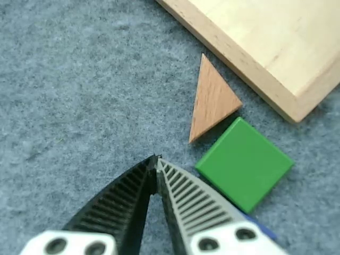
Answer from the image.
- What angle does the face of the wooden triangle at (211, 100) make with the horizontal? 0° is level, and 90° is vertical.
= 2 degrees
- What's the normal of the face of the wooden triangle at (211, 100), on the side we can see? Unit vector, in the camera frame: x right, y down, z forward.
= (-0.10, -0.06, -0.99)
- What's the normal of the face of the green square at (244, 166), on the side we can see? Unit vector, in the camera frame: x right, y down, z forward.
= (-0.14, -0.09, -0.99)
